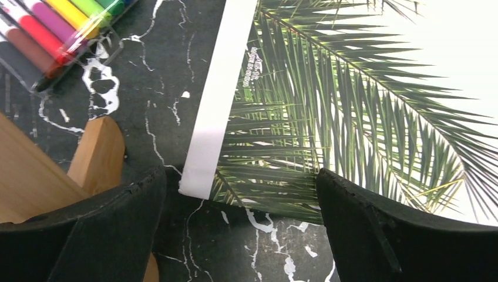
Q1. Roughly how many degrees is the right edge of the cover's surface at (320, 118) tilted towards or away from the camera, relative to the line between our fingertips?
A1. Away by 1°.

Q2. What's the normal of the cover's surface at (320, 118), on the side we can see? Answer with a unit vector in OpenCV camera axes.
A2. (0.04, -0.06, -1.00)

